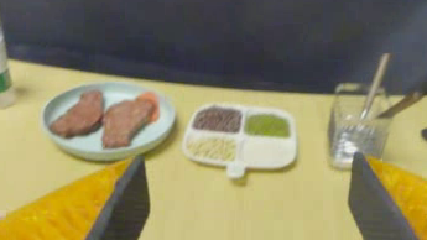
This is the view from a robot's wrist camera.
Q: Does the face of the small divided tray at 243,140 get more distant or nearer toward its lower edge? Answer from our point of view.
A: nearer
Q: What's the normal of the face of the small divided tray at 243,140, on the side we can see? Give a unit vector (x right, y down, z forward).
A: [0.04, -0.79, -0.61]
